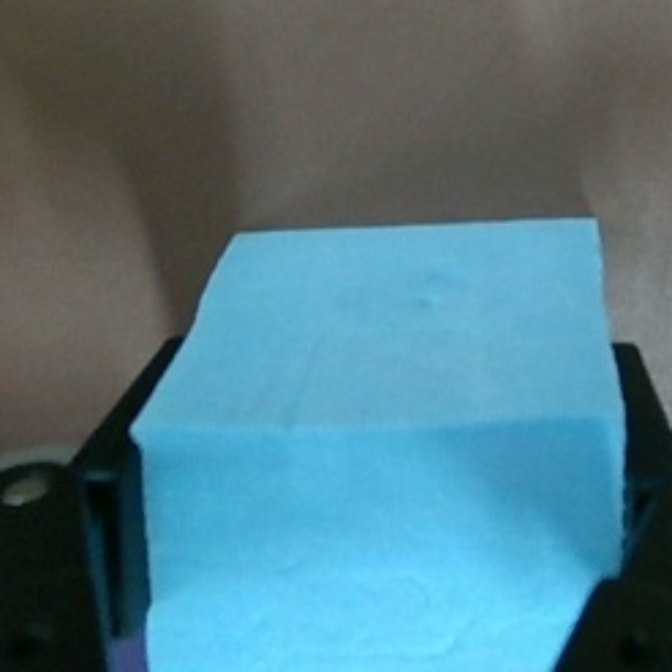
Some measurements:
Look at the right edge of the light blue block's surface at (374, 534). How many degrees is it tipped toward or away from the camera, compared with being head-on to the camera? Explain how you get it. Normal (right, down, forward): x=-0.15, y=0.39, z=-0.91
Result: 8° toward
